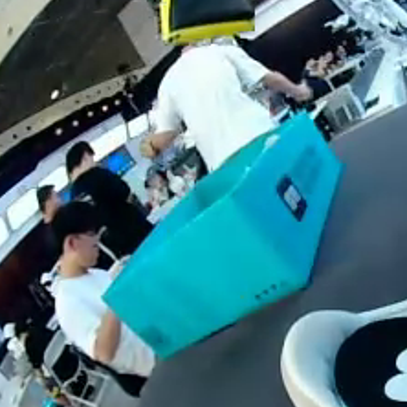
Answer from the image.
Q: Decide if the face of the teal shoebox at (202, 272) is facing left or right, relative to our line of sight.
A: left
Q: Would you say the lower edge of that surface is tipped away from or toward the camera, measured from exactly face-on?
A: away
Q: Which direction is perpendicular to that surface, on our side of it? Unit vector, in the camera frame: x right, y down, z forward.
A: x=-0.38, y=0.46, z=-0.80
